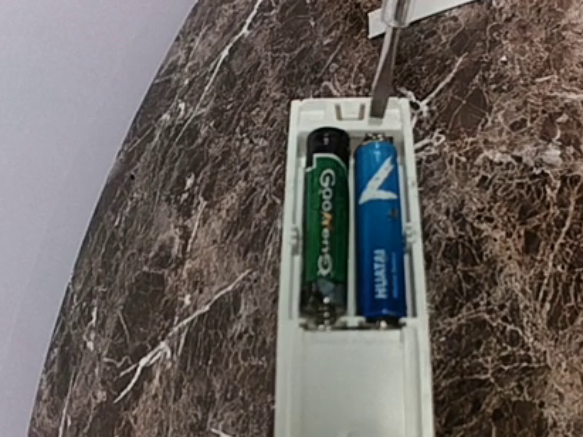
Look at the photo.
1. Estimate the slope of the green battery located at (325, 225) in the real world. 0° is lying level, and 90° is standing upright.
2 degrees
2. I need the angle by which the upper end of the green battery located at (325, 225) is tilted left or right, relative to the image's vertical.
1 degree right
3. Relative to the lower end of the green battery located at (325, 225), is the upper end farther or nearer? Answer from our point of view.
Farther
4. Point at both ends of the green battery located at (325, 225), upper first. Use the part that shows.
(327, 128) and (323, 322)
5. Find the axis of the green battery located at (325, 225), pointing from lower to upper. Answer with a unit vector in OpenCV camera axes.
(0.05, -0.87, 0.50)
